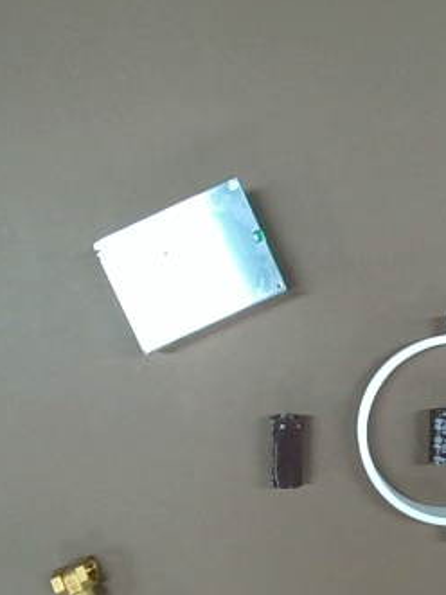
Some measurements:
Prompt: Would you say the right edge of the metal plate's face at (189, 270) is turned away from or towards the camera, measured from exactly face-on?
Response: towards

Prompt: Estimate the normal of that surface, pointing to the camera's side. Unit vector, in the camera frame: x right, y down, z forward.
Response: (-0.16, -0.02, -0.99)

